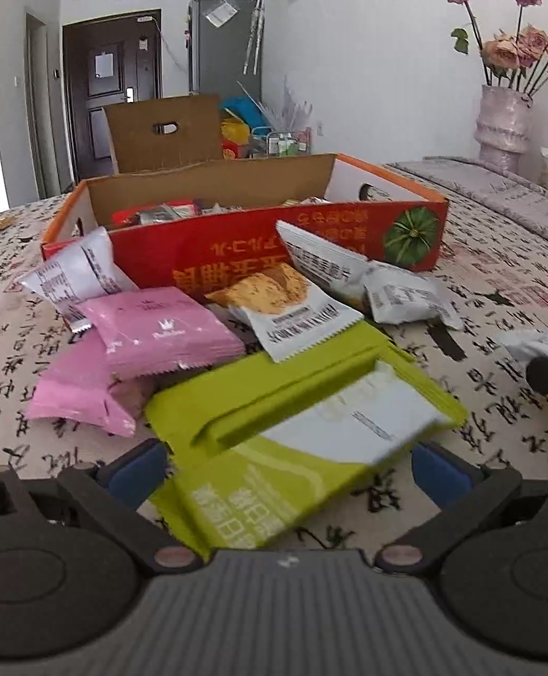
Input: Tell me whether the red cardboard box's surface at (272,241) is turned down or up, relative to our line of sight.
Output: Down.
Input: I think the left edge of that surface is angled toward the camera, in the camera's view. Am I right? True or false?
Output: True.
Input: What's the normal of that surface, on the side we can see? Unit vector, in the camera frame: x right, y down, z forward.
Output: x=0.32, y=0.59, z=-0.74
